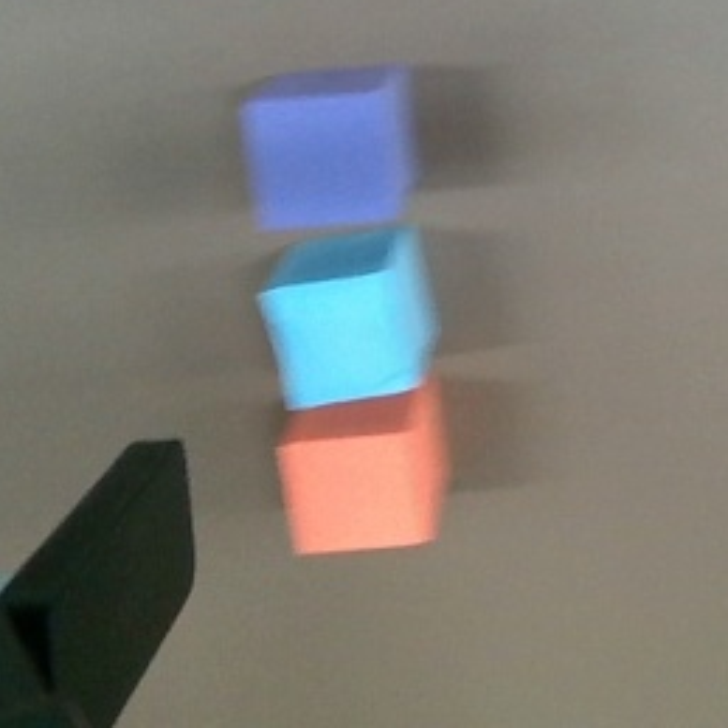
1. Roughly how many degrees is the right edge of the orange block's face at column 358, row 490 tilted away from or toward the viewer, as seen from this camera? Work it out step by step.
Normal (right, down, forward): [-0.18, 0.43, -0.88]
Result: toward the viewer by 12 degrees
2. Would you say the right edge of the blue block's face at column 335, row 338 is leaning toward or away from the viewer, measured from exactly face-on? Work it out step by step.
Normal (right, down, forward): [-0.17, 0.45, -0.88]
Result: toward the viewer
